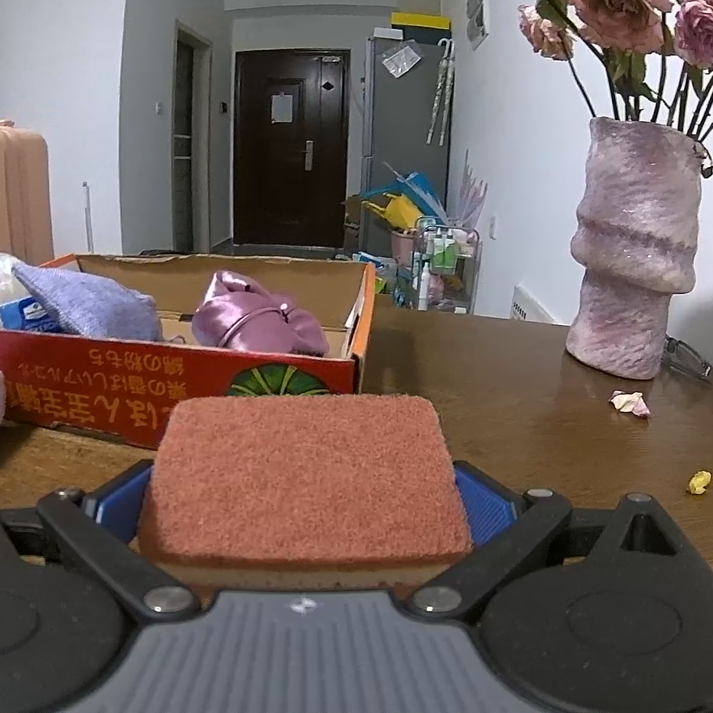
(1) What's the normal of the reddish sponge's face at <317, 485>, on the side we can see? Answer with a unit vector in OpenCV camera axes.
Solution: [0.08, -0.81, -0.58]
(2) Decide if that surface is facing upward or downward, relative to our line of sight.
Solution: Upward
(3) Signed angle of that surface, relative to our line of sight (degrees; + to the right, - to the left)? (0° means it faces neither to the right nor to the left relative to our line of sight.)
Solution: 3
